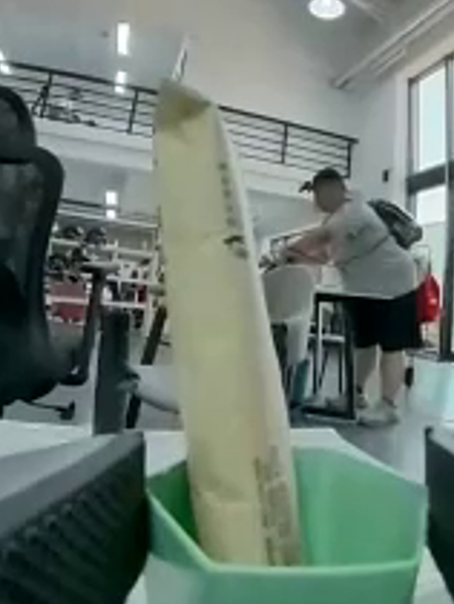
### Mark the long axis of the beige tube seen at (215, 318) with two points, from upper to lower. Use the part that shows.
(184, 77) and (261, 571)

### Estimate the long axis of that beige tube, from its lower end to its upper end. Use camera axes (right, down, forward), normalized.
(-0.16, -0.98, 0.16)

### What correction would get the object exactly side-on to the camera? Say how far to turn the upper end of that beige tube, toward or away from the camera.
Turn it toward the camera by 10°.

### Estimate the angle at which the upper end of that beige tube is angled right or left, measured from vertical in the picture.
Left by 9°.

